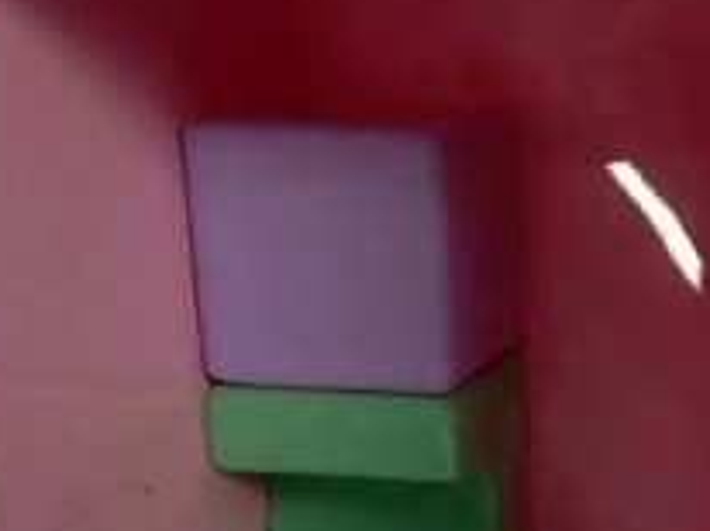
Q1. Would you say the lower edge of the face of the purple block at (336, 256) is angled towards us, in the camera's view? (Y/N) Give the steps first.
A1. Normal (right, down, forward): (-0.27, 0.18, -0.95)
Result: N

